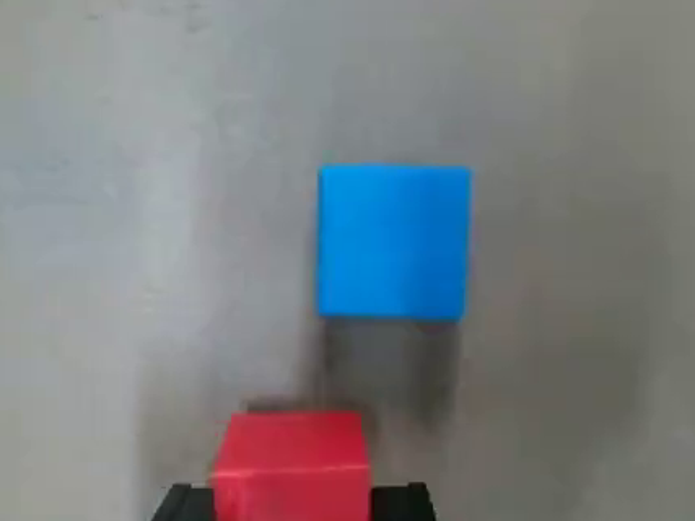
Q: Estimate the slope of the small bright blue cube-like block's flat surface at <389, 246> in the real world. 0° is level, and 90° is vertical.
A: 1 deg
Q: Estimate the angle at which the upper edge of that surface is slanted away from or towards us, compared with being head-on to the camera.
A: 2 deg towards us
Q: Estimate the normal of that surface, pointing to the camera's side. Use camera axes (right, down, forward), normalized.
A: x=0.01, y=0.06, z=-1.00
